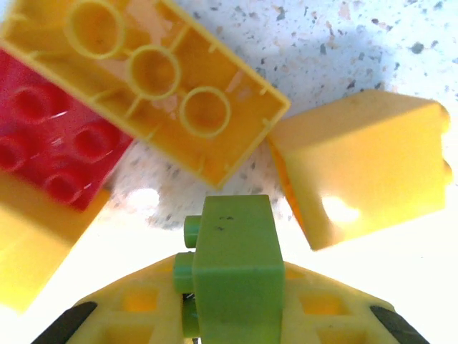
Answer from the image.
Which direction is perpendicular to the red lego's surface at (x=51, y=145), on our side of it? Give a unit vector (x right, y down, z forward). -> x=0.09, y=0.36, z=-0.93
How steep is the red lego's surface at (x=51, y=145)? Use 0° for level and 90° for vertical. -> 3°
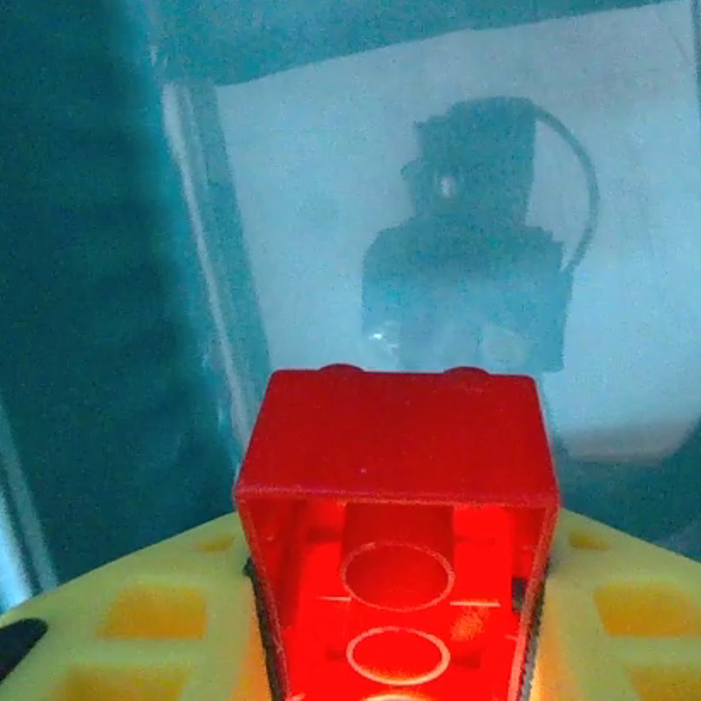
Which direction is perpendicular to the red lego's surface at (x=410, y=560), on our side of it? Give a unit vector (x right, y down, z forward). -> x=-0.18, y=0.46, z=-0.87
